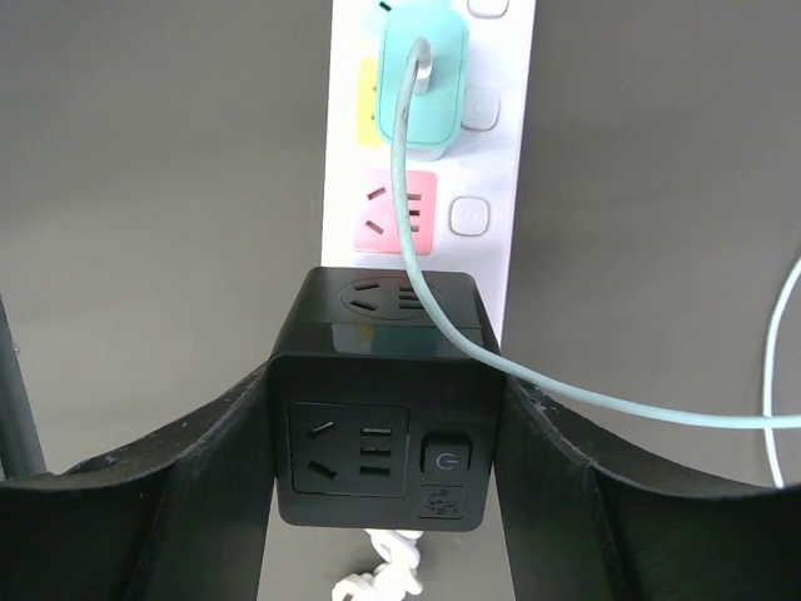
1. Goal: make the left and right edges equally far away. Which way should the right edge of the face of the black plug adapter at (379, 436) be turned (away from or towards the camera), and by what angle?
turn it 2 degrees away from the camera
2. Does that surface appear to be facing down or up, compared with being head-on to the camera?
down
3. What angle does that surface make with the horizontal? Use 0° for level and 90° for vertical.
11 degrees
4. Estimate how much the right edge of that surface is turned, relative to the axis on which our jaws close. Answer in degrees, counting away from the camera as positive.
0
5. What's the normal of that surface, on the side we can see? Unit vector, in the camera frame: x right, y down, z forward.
x=0.01, y=0.36, z=-0.93
